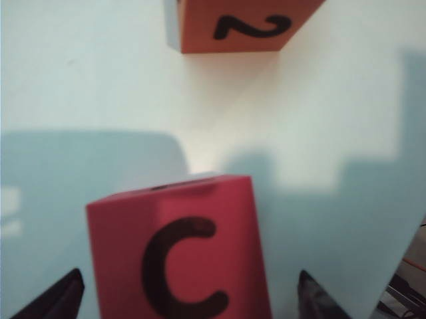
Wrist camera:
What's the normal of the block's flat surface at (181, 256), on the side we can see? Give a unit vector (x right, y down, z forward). [0.16, -0.04, -0.99]
